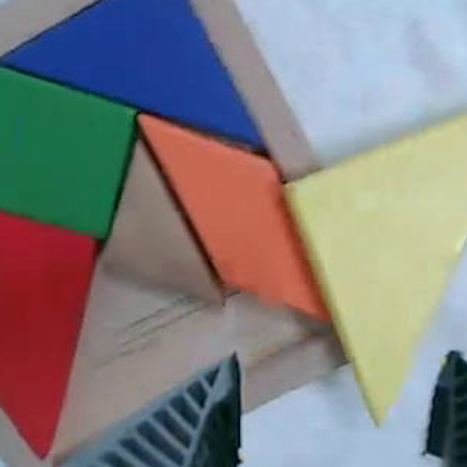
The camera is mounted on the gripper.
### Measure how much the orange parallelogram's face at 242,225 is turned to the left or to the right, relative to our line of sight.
3° left.

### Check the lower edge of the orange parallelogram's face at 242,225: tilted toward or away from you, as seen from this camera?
Away.

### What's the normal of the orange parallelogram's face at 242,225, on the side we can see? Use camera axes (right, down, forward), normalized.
(-0.07, 0.20, -0.98)

